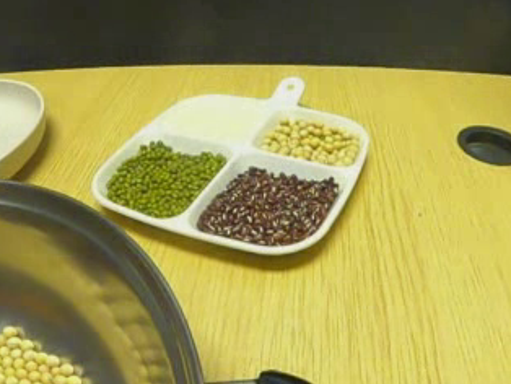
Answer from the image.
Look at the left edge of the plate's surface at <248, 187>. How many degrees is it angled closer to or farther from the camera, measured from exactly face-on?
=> 4 deg farther from the camera
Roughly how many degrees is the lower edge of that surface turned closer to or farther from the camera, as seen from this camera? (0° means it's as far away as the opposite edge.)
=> 51 deg closer to the camera
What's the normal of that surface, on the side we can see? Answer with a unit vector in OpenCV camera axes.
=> (-0.04, -0.77, -0.64)
